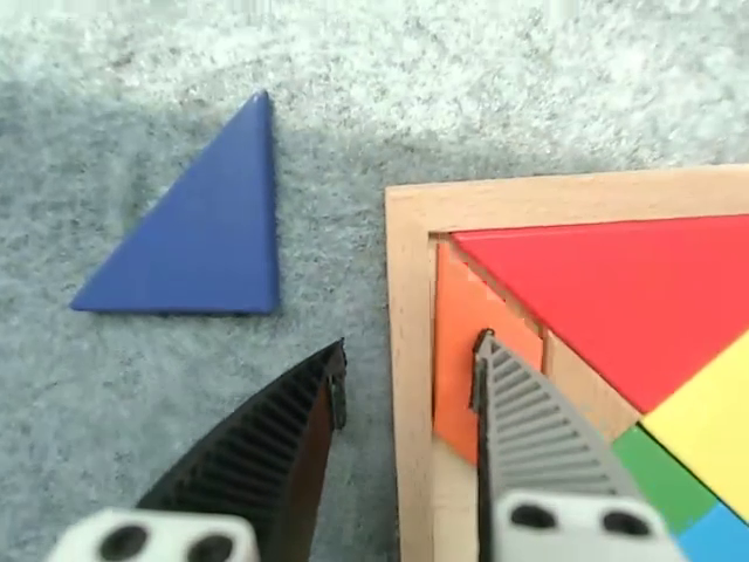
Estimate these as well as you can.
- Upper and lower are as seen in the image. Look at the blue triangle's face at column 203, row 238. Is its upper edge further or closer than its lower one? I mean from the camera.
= closer
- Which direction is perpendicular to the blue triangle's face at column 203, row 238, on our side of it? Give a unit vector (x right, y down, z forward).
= [0.02, 0.32, -0.95]
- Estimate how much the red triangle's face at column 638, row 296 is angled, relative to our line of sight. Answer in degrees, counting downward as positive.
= 21
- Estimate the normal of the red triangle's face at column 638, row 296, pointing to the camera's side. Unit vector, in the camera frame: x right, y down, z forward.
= [0.02, 0.30, -0.95]
